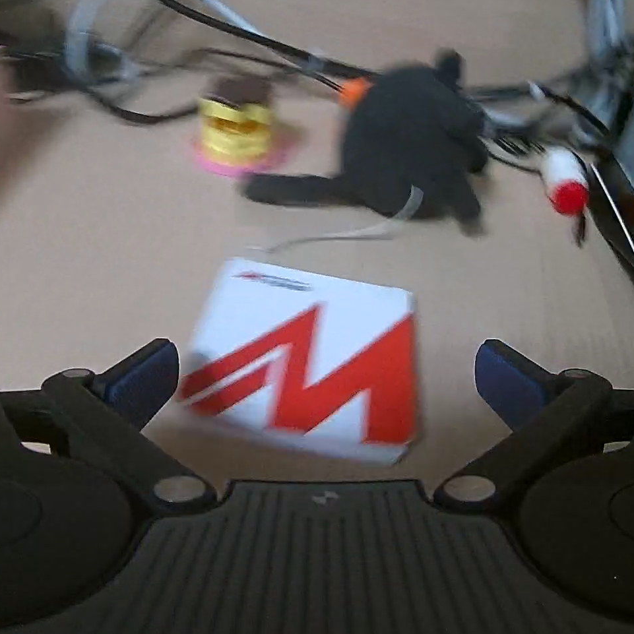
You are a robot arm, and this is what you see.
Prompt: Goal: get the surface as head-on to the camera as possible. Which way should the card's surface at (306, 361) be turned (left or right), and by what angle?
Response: Turn it left by 6°

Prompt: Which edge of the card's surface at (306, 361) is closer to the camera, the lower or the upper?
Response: The lower edge

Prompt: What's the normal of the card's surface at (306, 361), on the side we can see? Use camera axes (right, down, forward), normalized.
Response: x=0.11, y=-0.64, z=-0.76

